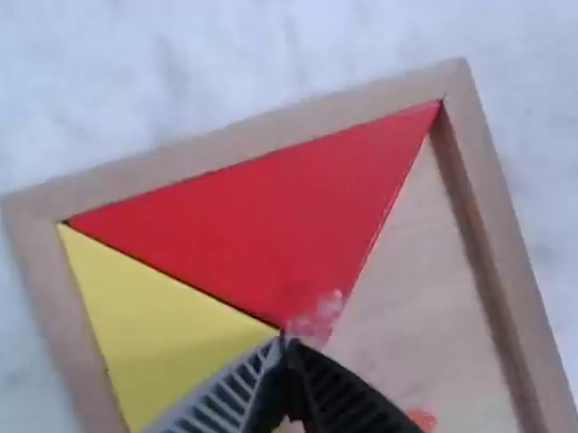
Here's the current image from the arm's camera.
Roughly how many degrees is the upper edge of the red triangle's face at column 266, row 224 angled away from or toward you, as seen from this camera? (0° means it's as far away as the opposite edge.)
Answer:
away from me by 3°
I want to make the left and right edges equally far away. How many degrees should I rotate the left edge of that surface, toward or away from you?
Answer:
turn it away from me by 1°
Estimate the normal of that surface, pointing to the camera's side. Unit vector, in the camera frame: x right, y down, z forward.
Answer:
(0.05, -0.07, -1.00)
